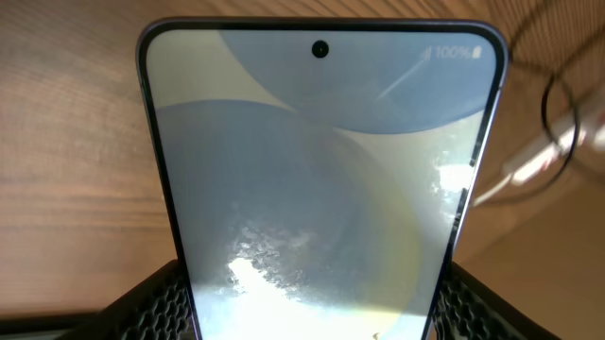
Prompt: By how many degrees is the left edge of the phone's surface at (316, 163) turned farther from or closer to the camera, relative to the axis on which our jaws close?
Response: Farther from the camera by 1°

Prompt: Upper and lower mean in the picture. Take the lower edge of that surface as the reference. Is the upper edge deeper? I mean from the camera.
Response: No

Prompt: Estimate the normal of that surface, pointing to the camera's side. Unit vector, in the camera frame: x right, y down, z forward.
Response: [-0.03, 0.42, -0.91]

